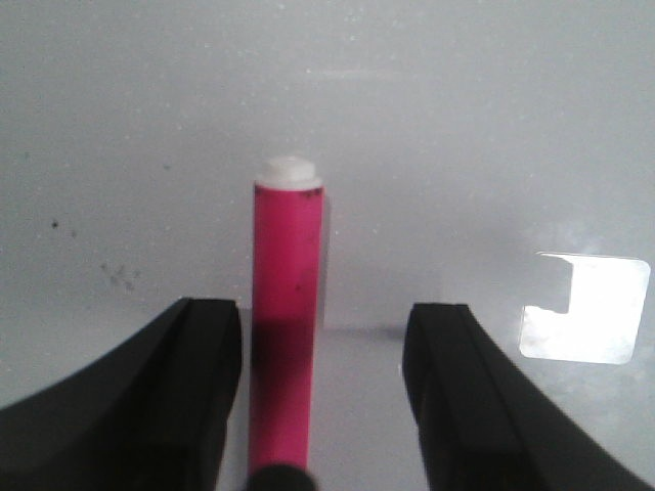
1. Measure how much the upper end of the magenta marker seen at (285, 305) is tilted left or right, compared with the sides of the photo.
Right by 3 deg.
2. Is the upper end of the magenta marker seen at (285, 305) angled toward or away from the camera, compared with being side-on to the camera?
Toward.
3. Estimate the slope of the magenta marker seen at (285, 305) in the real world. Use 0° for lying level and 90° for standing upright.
2 deg.
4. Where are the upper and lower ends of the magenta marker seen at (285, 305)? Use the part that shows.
(292, 157) and (277, 472)
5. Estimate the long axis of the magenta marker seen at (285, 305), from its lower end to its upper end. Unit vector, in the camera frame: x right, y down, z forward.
(0.07, -0.95, -0.32)
